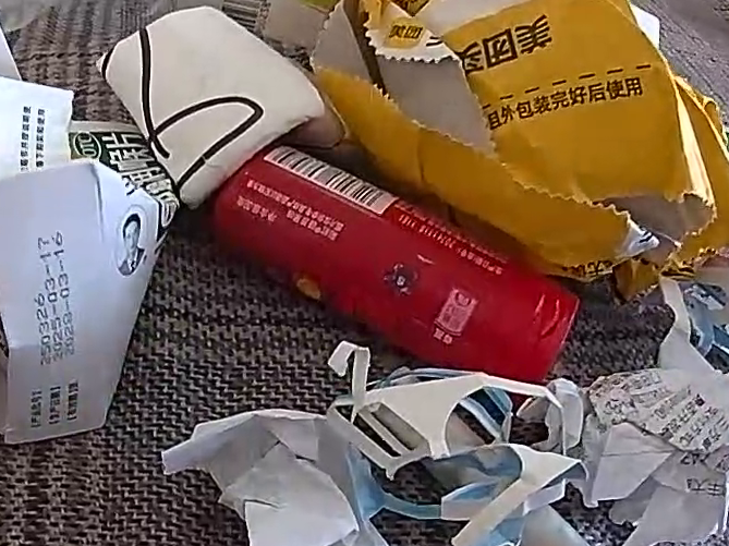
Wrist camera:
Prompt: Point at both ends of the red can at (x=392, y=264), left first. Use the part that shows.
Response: (x=221, y=180) and (x=558, y=357)

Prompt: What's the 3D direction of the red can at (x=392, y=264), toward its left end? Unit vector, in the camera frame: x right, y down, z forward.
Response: (-0.87, -0.45, 0.21)

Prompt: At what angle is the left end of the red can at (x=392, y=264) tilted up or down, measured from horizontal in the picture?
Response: Up by 28 degrees.

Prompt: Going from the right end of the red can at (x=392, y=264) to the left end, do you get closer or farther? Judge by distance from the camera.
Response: Farther.

